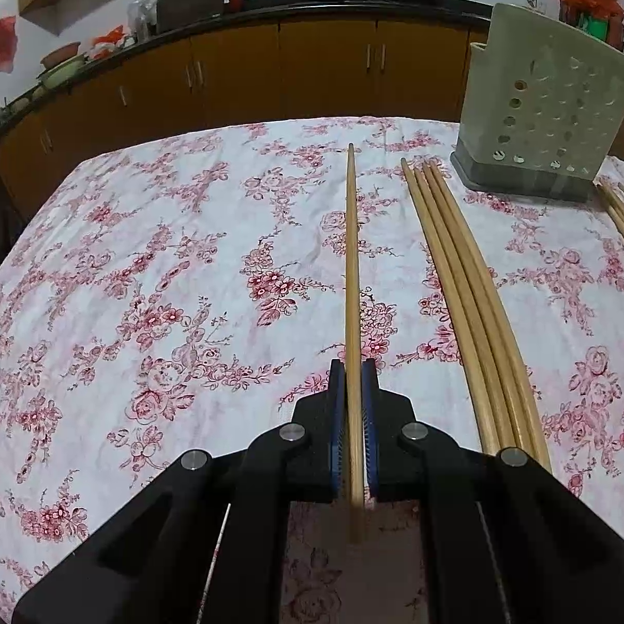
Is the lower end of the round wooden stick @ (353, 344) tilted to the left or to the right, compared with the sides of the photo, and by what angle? 1° to the right.
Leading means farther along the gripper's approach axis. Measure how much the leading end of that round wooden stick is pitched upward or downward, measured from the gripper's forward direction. 32° upward.
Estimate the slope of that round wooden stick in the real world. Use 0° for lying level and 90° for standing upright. 4°.
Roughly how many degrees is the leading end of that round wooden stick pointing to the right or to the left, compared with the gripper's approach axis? 0°.
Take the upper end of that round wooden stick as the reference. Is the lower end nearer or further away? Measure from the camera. Nearer.
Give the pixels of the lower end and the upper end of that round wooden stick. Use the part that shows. (355, 541) and (351, 144)
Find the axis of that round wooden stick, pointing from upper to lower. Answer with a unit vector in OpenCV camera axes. x=-0.07, y=0.78, z=-0.62
